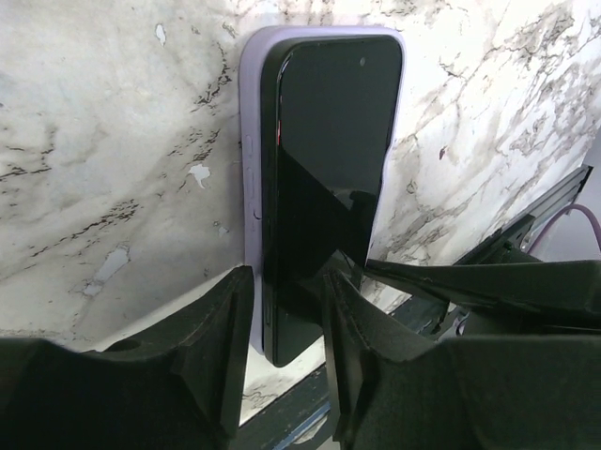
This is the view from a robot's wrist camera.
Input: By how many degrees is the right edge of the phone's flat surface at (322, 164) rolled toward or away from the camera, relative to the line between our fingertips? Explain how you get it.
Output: Normal (right, down, forward): [0.68, 0.43, -0.59]
Line between the fingertips: [1.00, 0.00, -0.01]
Result: 44° away from the camera.
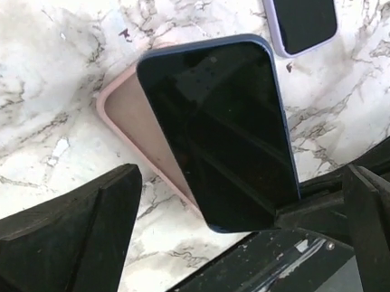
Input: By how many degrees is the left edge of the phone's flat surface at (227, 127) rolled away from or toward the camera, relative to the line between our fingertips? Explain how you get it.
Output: Normal (right, down, forward): [-0.15, 0.62, -0.77]
Line between the fingertips: [0.98, 0.00, -0.17]
Result: 1° away from the camera.
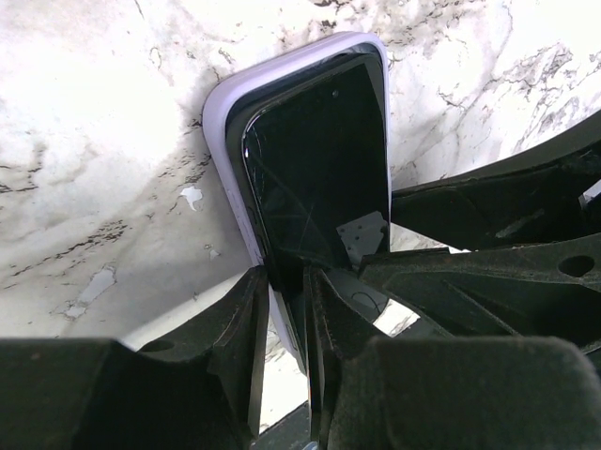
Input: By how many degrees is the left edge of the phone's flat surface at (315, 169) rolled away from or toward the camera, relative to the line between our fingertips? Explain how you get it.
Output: Normal (right, down, forward): [0.63, 0.39, -0.68]
Line between the fingertips: [1.00, 0.00, -0.01]
Result: 39° toward the camera.
